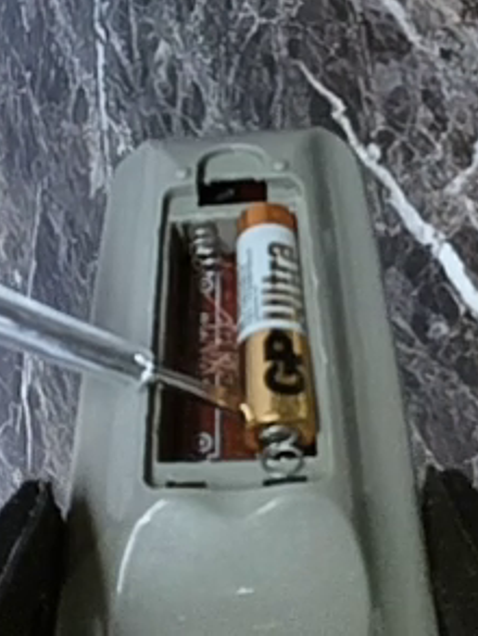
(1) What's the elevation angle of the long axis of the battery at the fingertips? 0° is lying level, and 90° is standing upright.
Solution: 27°
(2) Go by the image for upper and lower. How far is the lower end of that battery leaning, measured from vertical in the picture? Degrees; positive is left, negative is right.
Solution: -3
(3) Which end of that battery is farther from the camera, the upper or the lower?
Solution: upper
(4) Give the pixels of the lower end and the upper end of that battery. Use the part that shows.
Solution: (281, 464) and (266, 203)
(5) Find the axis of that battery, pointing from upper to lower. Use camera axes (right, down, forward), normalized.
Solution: x=0.02, y=0.83, z=-0.56
